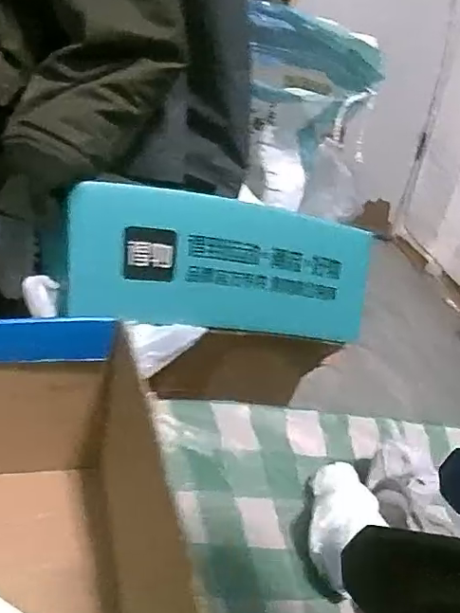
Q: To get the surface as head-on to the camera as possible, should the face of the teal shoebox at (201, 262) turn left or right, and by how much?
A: Turn it 26° left.
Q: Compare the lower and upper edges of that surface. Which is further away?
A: The lower edge.
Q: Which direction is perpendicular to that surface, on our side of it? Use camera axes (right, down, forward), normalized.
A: (0.46, 0.27, -0.84)
